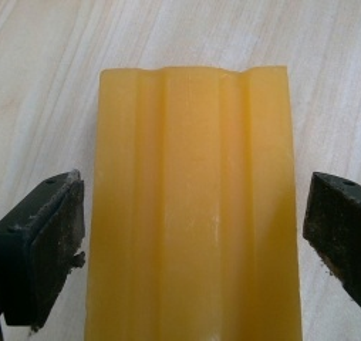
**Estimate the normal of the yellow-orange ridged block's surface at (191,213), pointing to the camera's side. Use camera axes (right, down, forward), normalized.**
x=-0.01, y=-0.17, z=-0.98

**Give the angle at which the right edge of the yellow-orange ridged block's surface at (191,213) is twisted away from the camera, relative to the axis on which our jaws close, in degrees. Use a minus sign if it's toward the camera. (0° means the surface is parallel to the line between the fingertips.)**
-3

